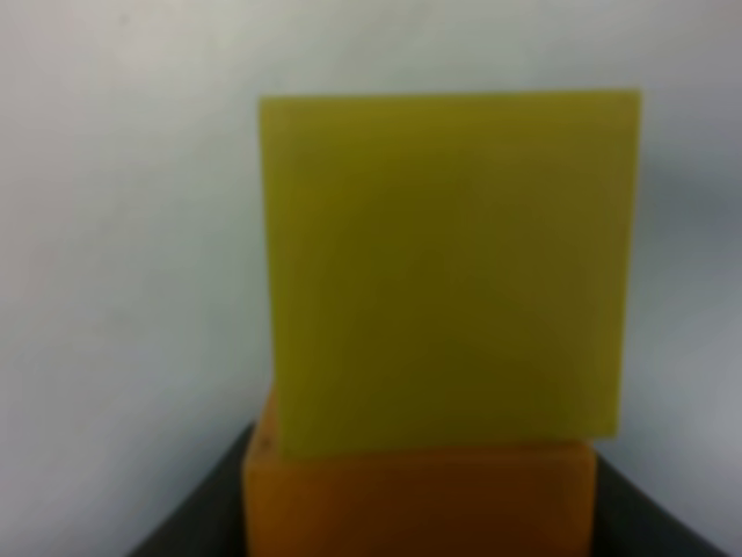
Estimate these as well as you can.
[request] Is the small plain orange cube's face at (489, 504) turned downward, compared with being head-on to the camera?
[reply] yep
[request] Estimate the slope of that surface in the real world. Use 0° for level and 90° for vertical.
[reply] 4 degrees
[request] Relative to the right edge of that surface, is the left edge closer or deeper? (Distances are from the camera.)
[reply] closer
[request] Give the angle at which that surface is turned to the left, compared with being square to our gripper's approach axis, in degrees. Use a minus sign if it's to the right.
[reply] -6
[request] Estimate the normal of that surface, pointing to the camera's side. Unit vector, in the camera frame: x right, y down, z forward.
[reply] (0.13, 0.28, -0.95)
